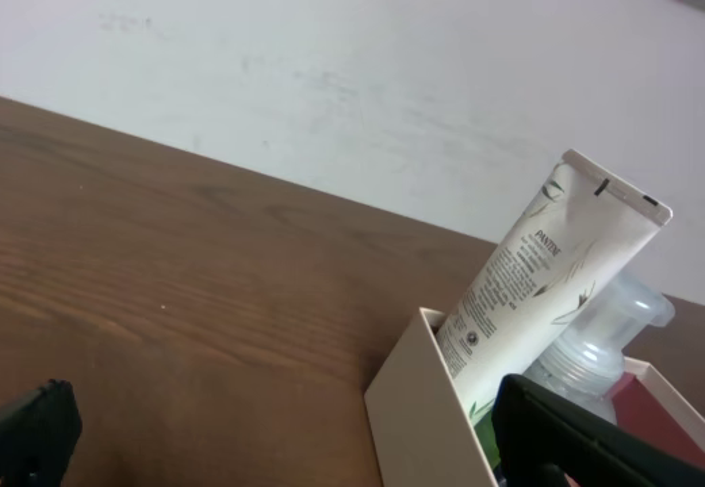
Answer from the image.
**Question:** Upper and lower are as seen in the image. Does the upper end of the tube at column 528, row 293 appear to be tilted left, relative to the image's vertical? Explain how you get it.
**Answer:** Ends: upper column 625, row 173; lower column 441, row 398
Result: Nope.

